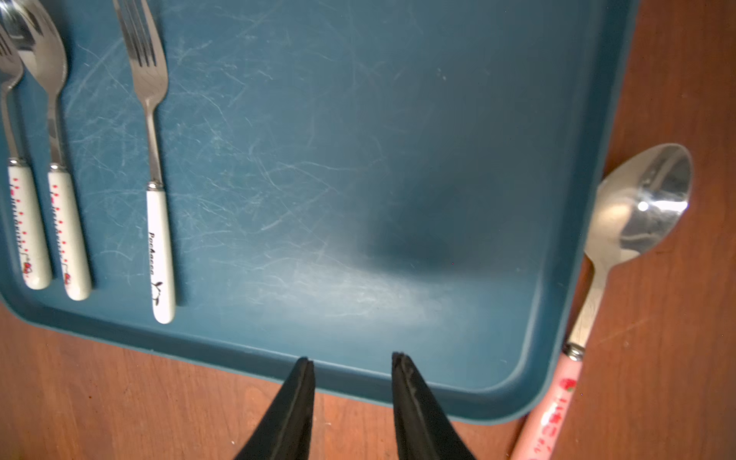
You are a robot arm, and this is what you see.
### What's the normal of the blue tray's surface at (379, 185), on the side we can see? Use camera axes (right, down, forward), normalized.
[-0.12, 0.18, -0.98]

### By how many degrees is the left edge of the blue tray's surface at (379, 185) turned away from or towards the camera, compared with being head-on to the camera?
4 deg away.

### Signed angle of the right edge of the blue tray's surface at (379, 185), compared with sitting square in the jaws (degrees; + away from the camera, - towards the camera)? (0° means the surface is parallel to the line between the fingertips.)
-9

